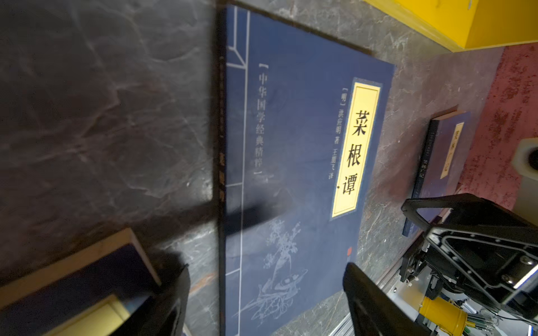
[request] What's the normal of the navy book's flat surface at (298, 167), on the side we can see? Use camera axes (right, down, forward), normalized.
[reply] x=0.55, y=0.27, z=-0.79
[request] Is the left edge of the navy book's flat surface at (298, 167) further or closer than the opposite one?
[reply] Closer.
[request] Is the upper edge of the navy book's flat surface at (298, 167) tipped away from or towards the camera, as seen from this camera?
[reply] Towards.
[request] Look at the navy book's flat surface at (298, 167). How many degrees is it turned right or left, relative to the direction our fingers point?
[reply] Right by 33 degrees.
